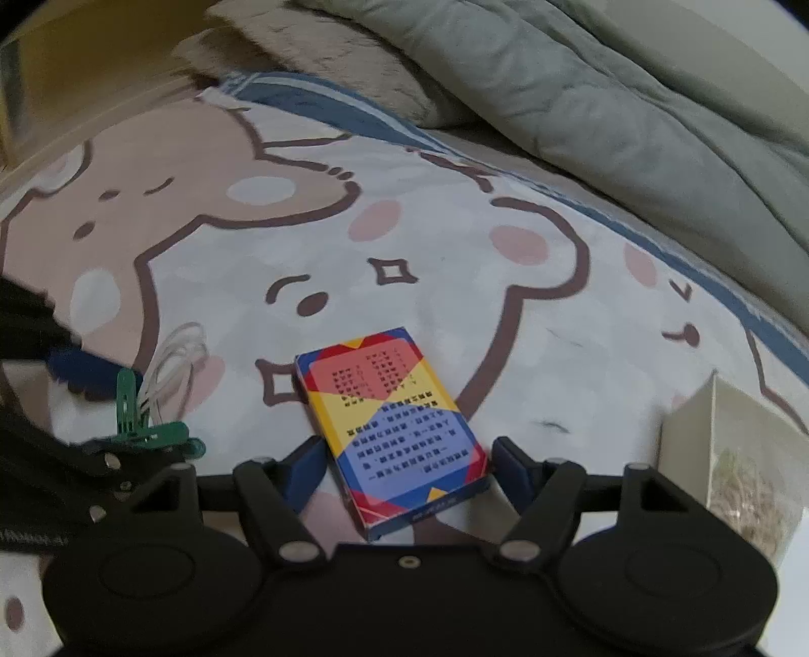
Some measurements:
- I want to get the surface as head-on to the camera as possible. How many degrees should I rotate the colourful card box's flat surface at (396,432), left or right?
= Turn it left by 4°.
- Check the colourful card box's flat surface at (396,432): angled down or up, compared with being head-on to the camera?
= Up.
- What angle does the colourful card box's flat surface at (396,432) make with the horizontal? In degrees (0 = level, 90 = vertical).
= 3°.
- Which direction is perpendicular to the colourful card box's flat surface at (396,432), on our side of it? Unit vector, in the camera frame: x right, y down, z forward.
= x=0.08, y=-0.64, z=-0.76
